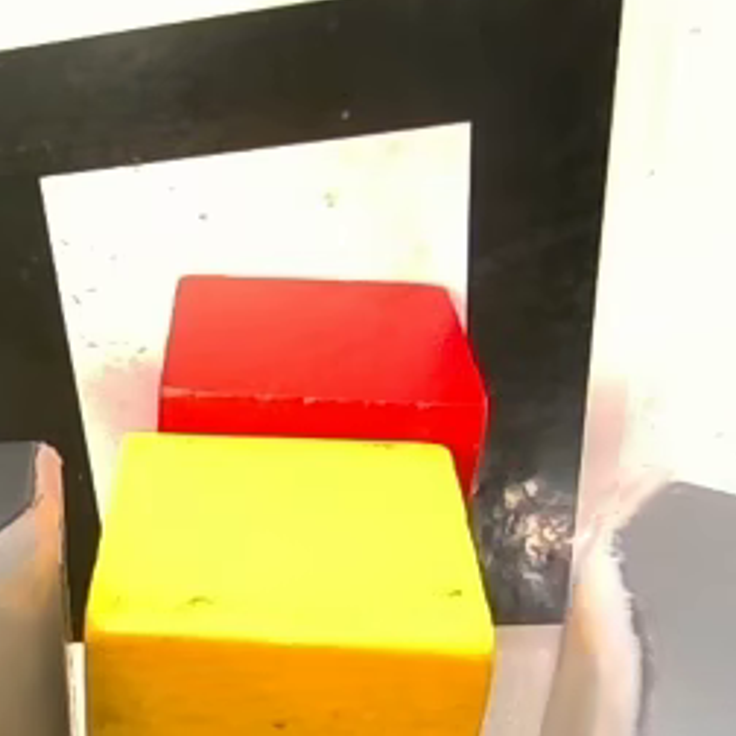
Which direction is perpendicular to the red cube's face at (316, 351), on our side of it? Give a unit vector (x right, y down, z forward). x=0.11, y=-0.89, z=-0.44
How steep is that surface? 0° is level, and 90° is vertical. 89°
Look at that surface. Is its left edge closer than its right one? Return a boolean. true
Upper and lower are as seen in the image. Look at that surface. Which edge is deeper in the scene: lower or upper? the upper edge
